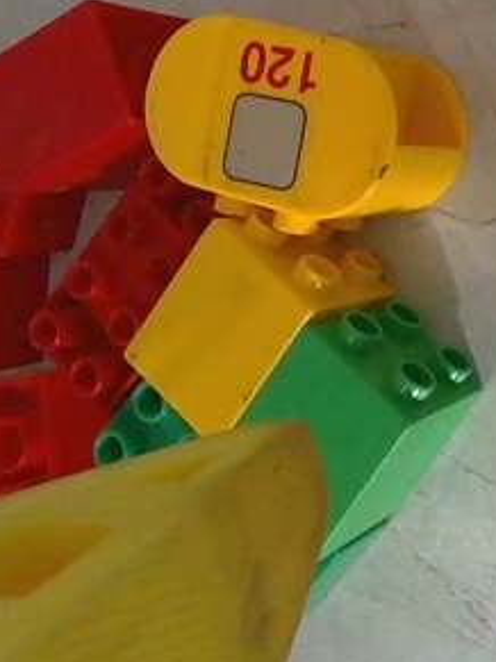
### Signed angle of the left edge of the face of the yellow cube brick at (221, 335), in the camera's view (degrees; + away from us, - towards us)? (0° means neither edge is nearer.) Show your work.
Normal (right, down, forward): x=-0.65, y=0.13, z=-0.75
Result: 42

